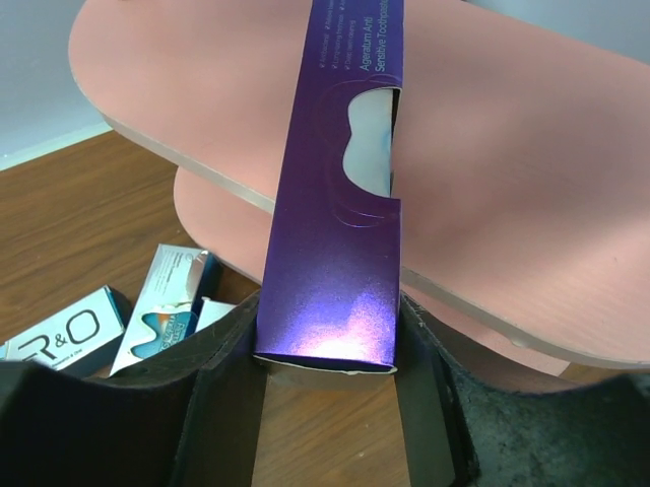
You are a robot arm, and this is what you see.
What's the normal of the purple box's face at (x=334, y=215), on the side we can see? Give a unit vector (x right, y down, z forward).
(-0.01, -0.40, -0.92)

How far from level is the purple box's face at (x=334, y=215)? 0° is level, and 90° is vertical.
2°

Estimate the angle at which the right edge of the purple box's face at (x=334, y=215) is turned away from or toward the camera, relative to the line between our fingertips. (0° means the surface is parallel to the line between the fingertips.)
Away by 1°

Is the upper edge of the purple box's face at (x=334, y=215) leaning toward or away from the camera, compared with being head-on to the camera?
Away

